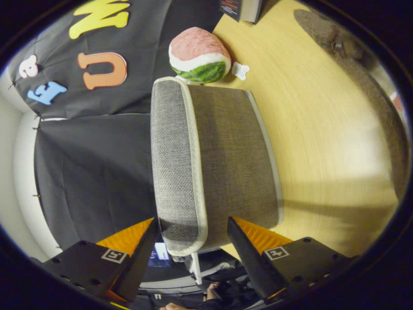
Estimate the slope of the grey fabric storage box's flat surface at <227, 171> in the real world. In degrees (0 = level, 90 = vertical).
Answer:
86 degrees
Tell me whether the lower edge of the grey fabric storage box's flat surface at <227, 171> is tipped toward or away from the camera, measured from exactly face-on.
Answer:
toward the camera
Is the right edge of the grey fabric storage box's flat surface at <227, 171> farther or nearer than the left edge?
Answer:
farther
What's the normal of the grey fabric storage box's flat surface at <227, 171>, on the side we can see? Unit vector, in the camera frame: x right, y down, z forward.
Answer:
(0.41, -0.28, -0.87)
